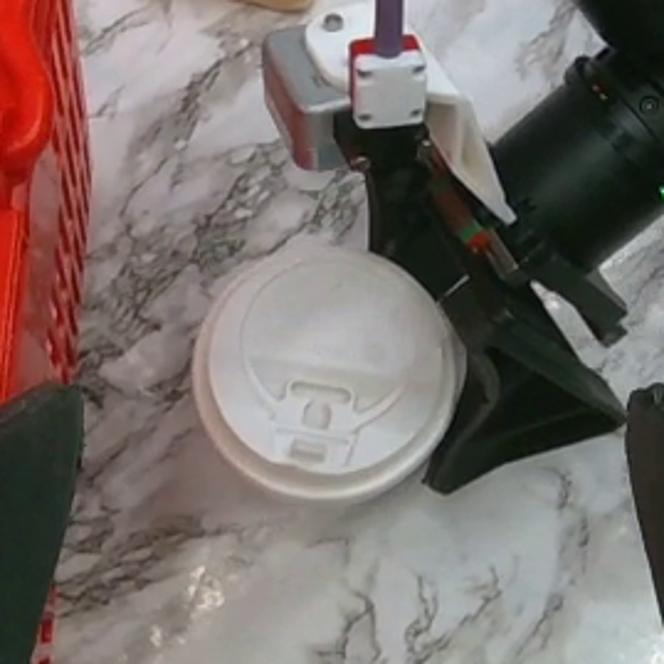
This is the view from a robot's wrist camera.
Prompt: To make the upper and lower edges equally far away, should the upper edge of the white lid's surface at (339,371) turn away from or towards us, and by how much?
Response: turn it 18 degrees towards us

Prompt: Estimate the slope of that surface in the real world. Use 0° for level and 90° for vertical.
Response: 4 degrees

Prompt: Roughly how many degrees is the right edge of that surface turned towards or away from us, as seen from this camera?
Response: 3 degrees away

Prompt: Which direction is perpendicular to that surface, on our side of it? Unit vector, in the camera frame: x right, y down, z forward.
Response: [0.04, -0.35, -0.94]

